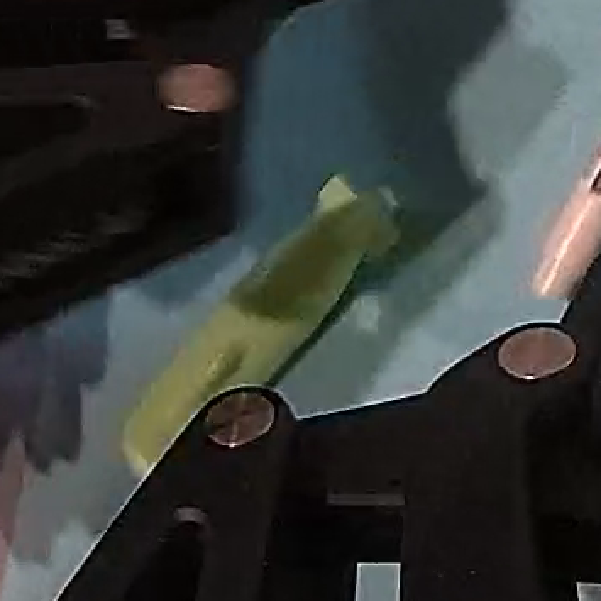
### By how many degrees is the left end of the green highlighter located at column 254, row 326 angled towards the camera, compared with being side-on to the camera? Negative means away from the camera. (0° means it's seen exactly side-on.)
-25

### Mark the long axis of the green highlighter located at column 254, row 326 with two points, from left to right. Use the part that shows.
column 121, row 455 and column 393, row 196

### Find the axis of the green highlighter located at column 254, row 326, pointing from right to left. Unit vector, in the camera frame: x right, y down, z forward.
(-0.70, 0.62, 0.35)

